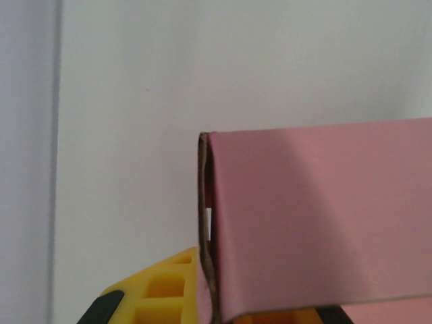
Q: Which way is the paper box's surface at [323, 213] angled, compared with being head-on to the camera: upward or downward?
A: up
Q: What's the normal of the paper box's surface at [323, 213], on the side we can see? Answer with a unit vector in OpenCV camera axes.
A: x=0.04, y=-0.54, z=-0.84
